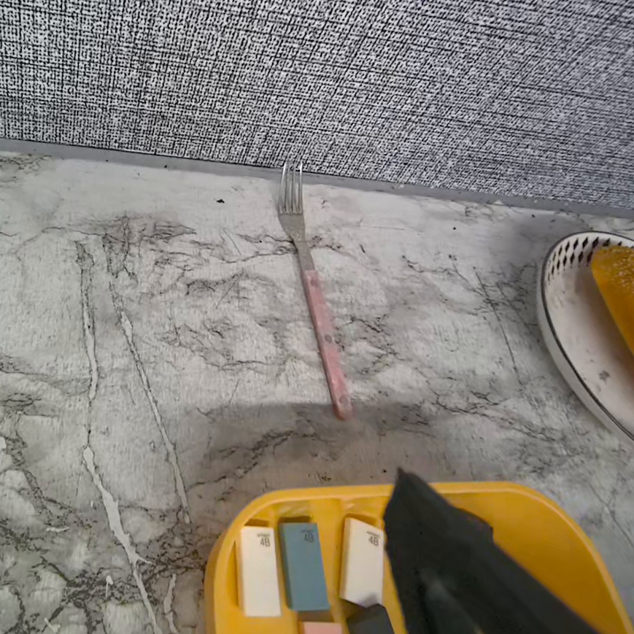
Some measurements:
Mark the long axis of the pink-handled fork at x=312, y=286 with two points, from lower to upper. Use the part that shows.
x=348, y=419 and x=279, y=166
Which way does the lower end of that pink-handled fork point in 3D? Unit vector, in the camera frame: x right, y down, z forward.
(0.23, 0.92, -0.31)
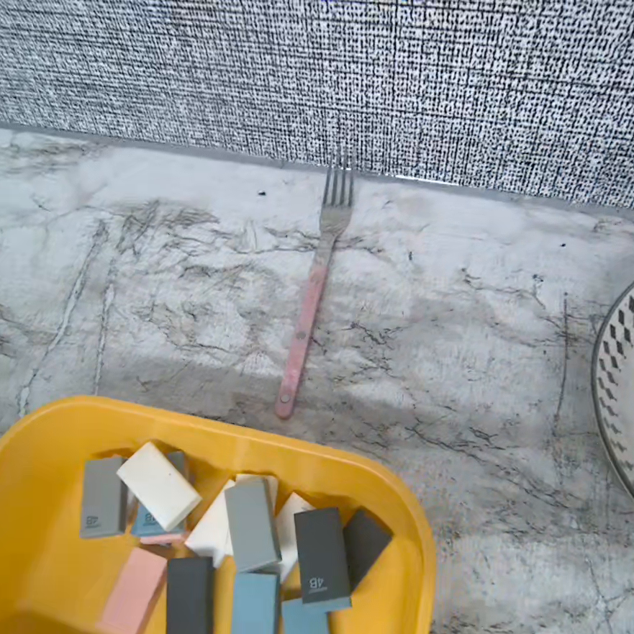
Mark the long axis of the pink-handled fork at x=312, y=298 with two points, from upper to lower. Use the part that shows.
x=348, y=165 and x=281, y=418
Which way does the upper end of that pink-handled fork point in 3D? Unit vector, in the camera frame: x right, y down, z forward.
(0.22, -0.78, 0.59)
